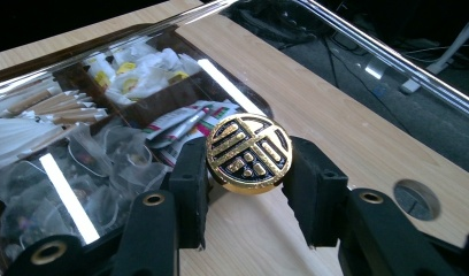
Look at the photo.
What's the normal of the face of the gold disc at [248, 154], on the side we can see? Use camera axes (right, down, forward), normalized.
[-0.09, -0.58, -0.81]
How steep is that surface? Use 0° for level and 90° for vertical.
10°
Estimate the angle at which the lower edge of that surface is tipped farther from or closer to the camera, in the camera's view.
closer by 32°
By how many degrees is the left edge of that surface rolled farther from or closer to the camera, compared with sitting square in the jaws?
farther by 8°
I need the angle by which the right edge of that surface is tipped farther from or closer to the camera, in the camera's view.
closer by 3°
